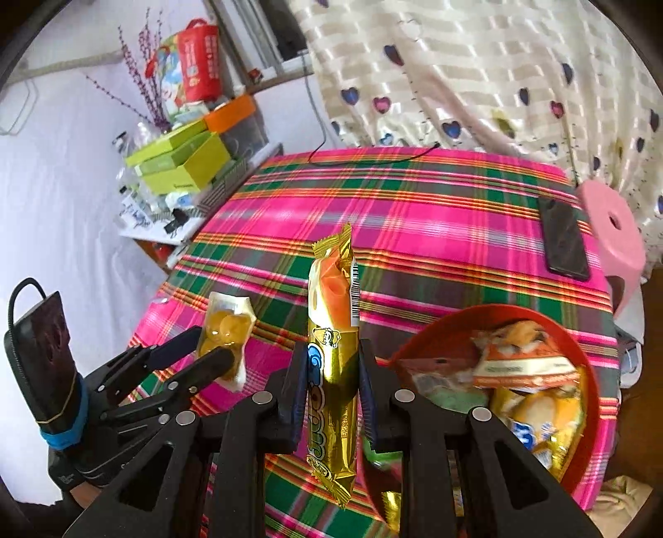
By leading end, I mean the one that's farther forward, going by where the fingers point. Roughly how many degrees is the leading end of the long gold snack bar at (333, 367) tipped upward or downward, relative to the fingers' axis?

Up by 65°

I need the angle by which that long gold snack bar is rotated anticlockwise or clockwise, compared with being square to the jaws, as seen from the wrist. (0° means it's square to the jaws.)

0°

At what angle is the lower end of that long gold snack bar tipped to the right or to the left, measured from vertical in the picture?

0°

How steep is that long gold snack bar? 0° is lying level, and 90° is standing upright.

26°

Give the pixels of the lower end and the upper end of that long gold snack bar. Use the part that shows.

(331, 507) and (334, 224)

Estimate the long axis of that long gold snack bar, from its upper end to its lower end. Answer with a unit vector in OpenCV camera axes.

[-0.01, 0.97, -0.23]

